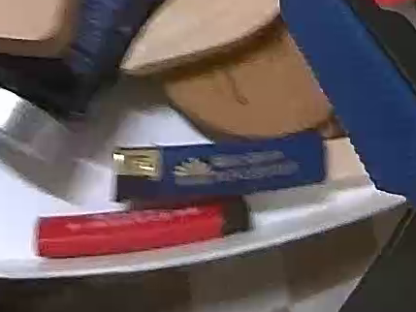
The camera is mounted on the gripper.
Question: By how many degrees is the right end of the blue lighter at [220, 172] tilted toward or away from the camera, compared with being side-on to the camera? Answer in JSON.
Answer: {"direction": "away", "degrees": 11}

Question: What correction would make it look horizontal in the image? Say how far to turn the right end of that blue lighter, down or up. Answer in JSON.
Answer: {"turn": "down", "degrees": 6}

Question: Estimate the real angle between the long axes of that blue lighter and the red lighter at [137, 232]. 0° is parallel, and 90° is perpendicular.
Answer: 4°

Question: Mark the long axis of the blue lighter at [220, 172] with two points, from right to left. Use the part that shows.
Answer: [327, 156] and [112, 179]

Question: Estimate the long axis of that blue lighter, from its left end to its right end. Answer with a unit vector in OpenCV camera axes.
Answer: (0.98, -0.06, 0.17)

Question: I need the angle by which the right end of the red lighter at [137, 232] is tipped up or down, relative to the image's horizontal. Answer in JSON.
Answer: {"direction": "up", "degrees": 6}

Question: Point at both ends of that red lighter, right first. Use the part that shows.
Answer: [240, 217] and [33, 238]

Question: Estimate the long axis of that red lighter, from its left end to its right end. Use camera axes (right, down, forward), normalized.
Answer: (0.98, -0.13, 0.14)

